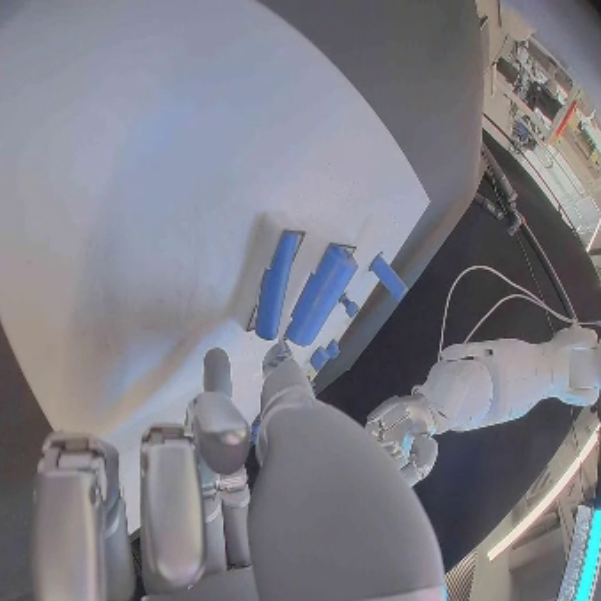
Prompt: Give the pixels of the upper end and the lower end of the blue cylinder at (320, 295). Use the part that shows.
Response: (349, 248) and (293, 341)

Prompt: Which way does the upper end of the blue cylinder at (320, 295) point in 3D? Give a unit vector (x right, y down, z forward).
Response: (0.50, -0.73, -0.46)

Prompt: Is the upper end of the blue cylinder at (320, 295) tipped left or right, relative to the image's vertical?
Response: Right.

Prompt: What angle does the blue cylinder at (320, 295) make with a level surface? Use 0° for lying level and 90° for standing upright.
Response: 2°.

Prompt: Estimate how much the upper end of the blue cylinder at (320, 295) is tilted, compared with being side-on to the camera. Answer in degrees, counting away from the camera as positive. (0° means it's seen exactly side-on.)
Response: -25

